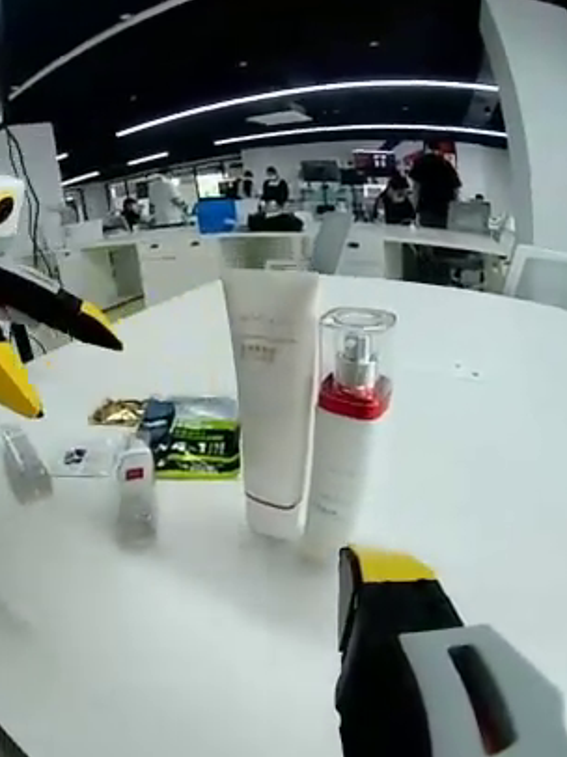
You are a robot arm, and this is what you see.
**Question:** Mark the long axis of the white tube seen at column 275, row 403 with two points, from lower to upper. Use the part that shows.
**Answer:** column 273, row 539 and column 265, row 268

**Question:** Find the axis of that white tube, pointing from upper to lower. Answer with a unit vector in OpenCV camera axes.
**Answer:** (0.03, 0.93, 0.37)

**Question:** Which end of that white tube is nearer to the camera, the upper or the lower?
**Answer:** upper

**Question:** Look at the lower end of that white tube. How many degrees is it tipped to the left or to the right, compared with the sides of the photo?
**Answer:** right by 2°

